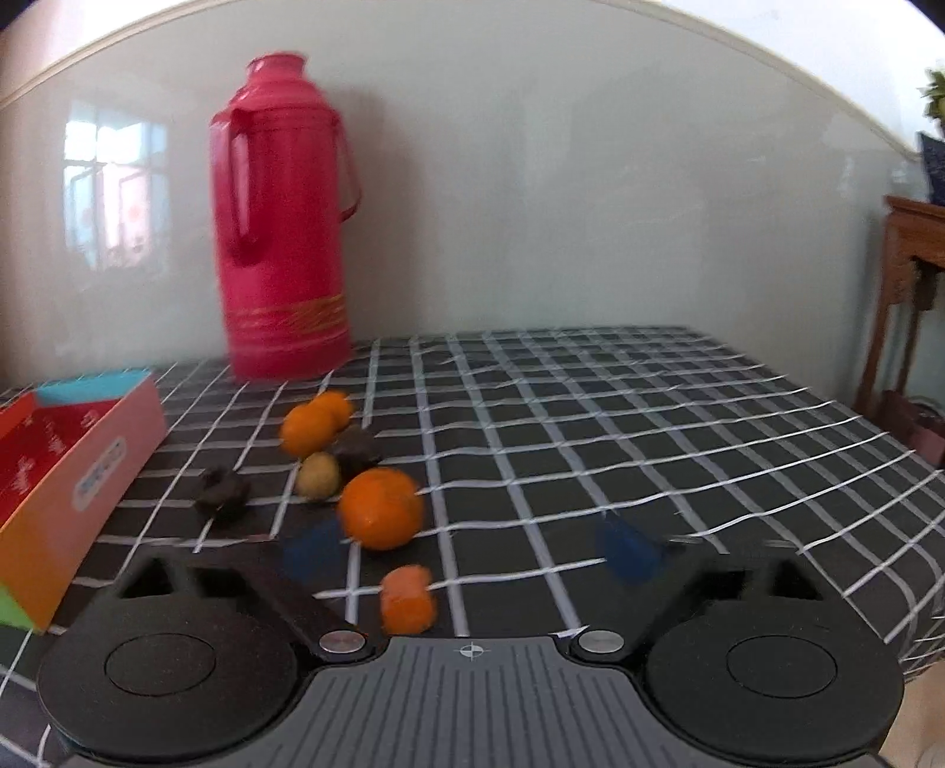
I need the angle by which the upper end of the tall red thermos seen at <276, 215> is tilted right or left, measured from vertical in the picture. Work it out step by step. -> Ends: upper <281, 52>; lower <291, 381>
Result: 2 degrees left.
